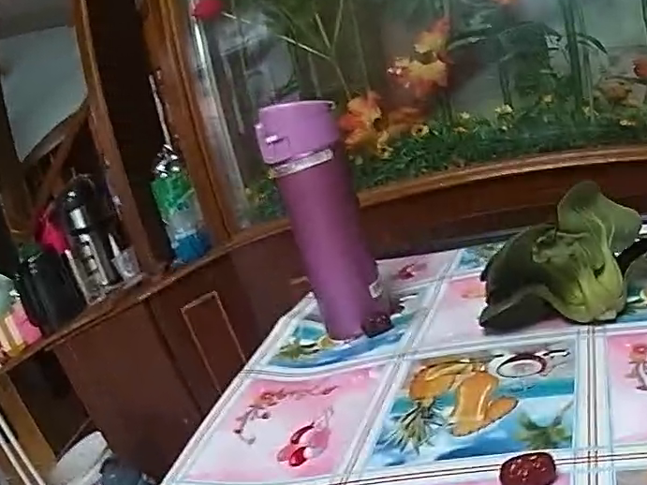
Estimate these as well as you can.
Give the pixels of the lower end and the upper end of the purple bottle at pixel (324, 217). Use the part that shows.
(362, 340) and (293, 96)

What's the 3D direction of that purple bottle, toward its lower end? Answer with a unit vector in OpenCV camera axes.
(0.32, 0.93, 0.21)

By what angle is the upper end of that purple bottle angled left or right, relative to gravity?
0°

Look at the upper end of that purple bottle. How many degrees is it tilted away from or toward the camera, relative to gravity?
0°

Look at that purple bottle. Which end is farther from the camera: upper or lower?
lower

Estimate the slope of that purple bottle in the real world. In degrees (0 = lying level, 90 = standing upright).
90°

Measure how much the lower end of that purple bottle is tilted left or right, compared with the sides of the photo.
16° right

